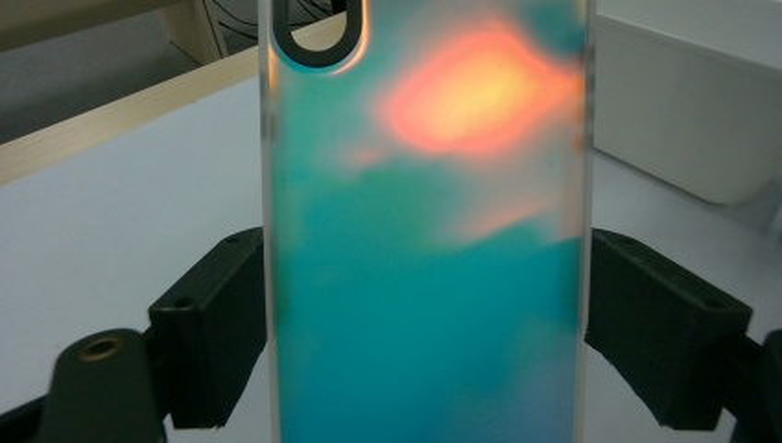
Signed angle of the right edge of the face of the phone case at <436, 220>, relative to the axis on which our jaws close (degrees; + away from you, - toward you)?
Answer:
0
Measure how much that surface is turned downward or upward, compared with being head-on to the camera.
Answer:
down by 4 degrees
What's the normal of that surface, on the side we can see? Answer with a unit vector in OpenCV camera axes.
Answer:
[0.00, 0.07, -1.00]
